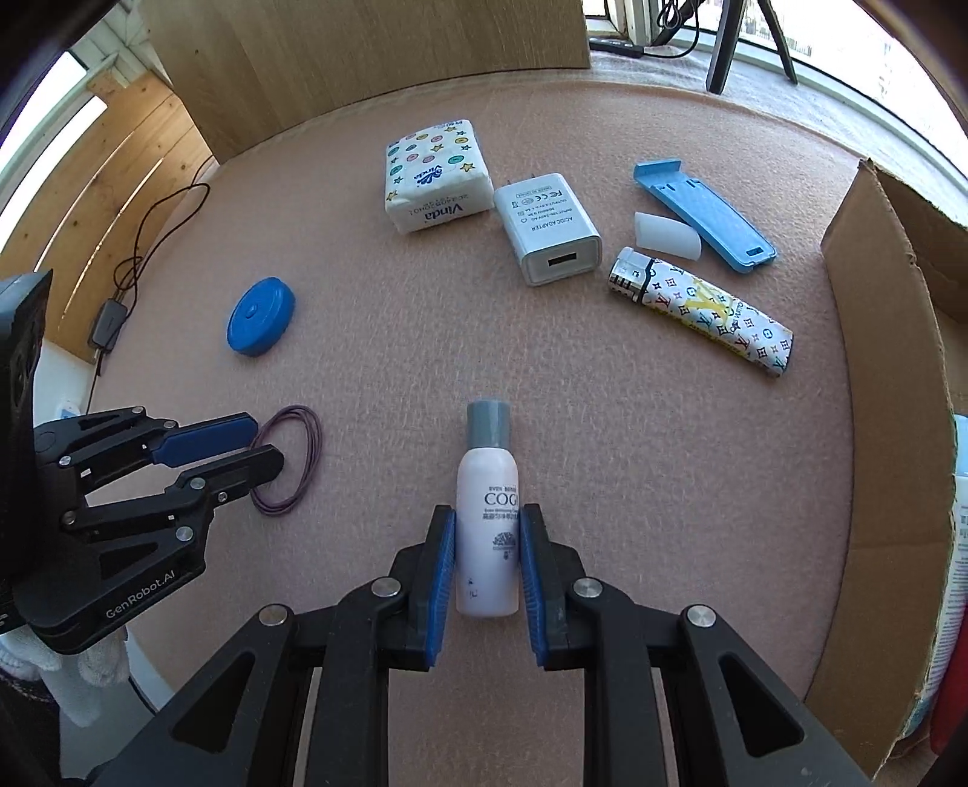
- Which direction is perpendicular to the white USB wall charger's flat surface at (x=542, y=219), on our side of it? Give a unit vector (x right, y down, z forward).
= [-0.25, -0.33, -0.91]
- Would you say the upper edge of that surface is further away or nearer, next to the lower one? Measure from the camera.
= Further away.
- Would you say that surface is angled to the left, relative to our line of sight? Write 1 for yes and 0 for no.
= 1
